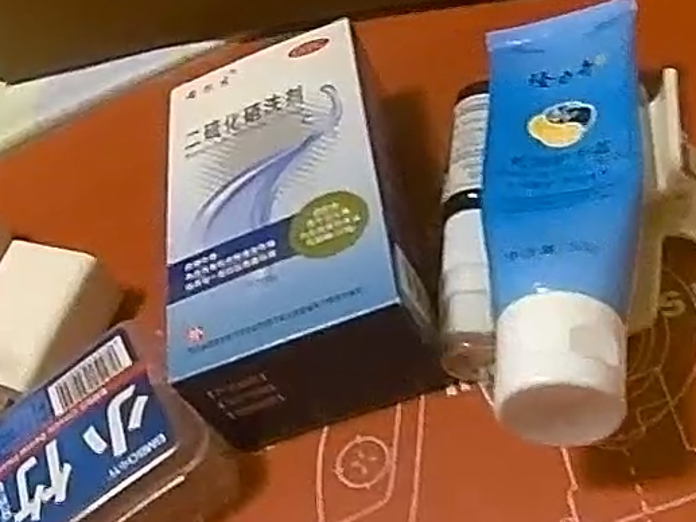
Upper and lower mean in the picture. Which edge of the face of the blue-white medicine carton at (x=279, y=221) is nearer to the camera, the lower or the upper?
the lower edge

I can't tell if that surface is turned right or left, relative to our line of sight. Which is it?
left

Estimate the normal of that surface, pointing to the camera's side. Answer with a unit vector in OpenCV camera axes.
x=-0.38, y=-0.58, z=-0.72

